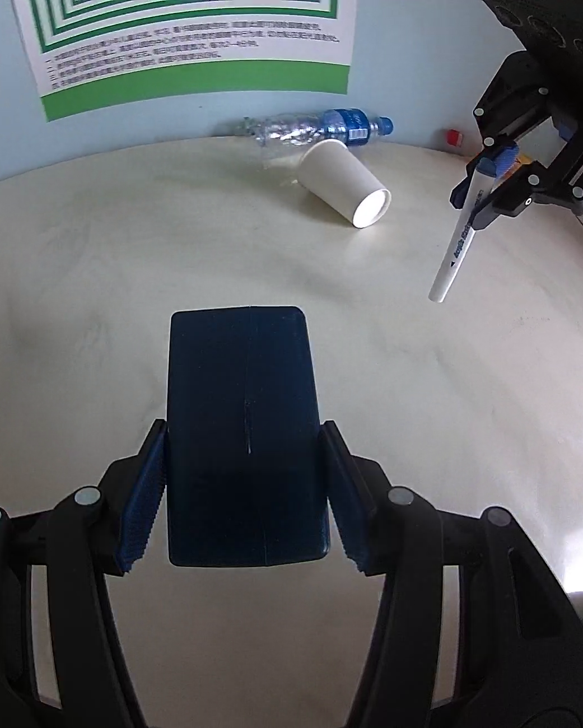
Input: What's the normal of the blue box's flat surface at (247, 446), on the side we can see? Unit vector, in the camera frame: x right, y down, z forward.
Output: [0.11, -0.40, -0.91]
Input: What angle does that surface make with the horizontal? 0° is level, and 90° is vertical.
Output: 6 deg
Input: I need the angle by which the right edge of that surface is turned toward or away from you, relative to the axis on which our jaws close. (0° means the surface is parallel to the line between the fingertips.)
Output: Toward me by 1 deg
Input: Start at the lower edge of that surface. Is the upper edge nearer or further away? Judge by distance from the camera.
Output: Further away
